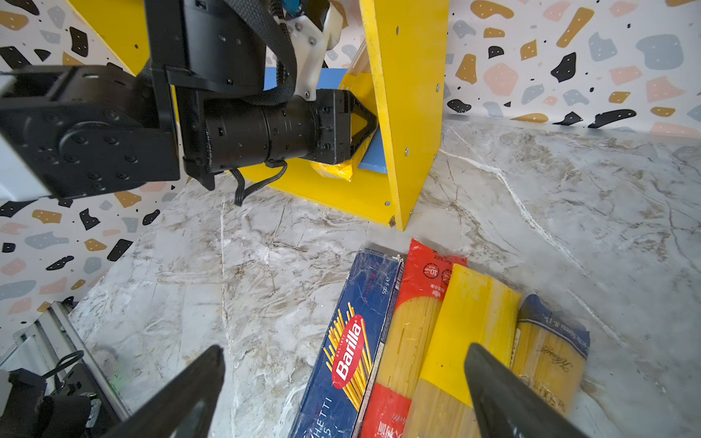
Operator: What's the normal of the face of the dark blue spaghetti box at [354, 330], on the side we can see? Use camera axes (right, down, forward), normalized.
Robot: (-0.27, -0.51, -0.82)
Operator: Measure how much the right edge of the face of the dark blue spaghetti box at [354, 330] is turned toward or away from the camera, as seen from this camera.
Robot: Toward the camera by 15°
